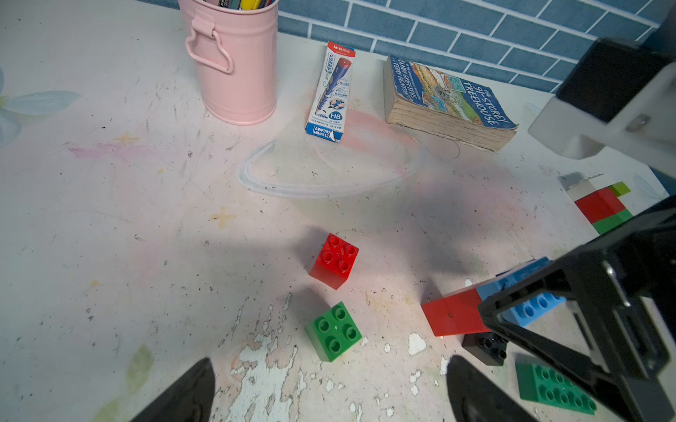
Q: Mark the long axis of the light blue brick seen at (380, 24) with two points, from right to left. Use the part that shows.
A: (411, 30) and (348, 17)
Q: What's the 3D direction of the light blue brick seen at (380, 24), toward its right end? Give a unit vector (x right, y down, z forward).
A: [0.97, 0.04, 0.23]
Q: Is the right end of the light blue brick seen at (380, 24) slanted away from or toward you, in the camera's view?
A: Away.
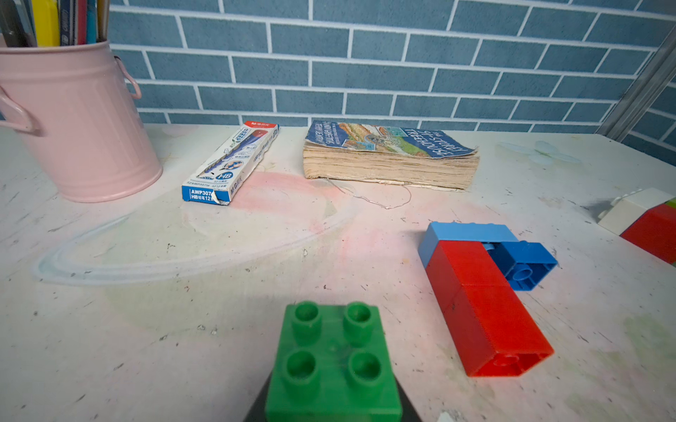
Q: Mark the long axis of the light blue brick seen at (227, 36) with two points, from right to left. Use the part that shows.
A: (266, 37) and (184, 34)
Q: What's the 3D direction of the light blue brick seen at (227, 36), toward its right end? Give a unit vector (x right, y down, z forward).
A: [0.99, -0.03, 0.14]
